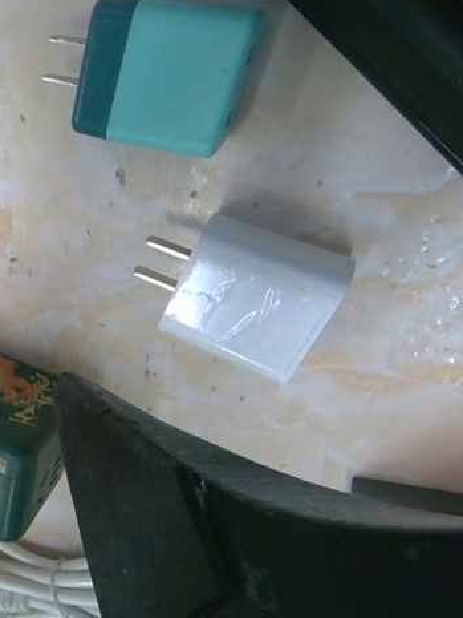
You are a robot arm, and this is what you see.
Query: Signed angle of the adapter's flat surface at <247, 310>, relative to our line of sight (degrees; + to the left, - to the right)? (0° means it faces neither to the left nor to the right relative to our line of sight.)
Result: 10
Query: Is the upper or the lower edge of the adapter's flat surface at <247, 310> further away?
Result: The lower edge.
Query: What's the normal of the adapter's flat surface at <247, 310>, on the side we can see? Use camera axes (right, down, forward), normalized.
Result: (-0.18, 0.39, -0.90)
